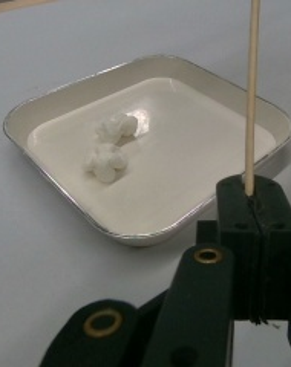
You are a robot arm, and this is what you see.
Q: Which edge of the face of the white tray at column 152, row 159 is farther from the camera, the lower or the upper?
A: Upper
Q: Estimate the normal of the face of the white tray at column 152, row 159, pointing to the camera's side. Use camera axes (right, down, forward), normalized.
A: (-0.09, -0.69, -0.72)
